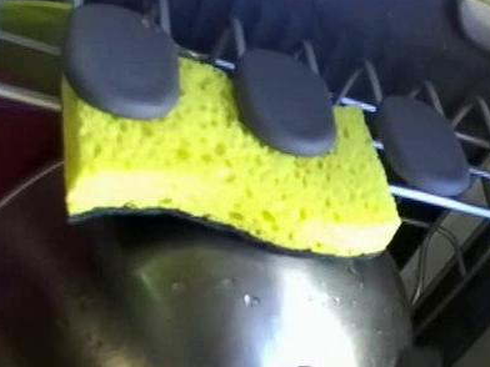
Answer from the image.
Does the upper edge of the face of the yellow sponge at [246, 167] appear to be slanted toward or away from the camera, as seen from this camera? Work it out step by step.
Normal (right, down, forward): (0.32, -0.68, -0.66)
Result: away from the camera
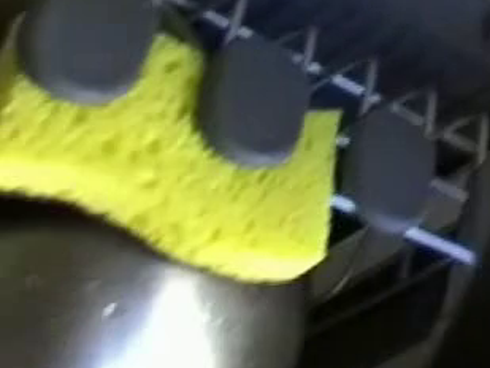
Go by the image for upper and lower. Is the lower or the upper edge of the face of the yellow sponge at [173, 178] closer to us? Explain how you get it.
Normal (right, down, forward): (0.53, -0.43, -0.73)
Result: the lower edge
